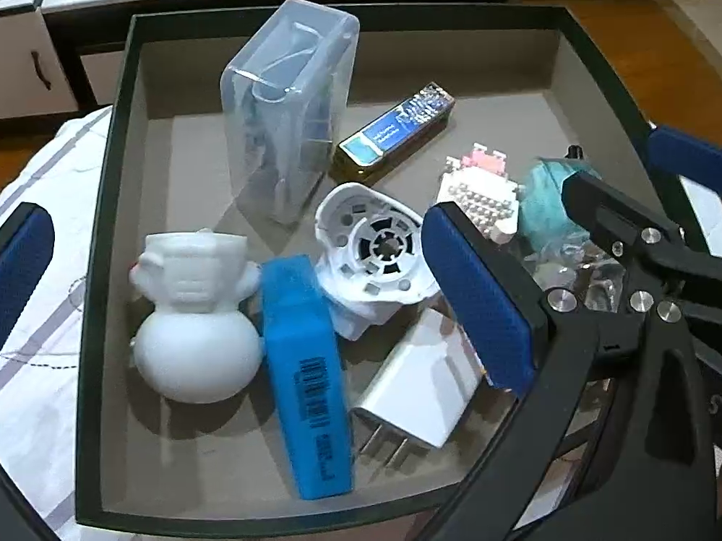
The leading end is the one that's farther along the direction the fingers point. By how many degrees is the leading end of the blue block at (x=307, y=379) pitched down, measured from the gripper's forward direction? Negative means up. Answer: -48
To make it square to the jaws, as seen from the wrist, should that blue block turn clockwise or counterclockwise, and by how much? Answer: Turn it clockwise by 13°.
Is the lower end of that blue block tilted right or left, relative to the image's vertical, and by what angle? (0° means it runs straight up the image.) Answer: Right by 11°.
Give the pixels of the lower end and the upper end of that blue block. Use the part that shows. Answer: (x=329, y=497) and (x=282, y=258)
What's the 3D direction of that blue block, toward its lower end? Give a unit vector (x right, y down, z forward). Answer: [0.23, 0.97, 0.03]
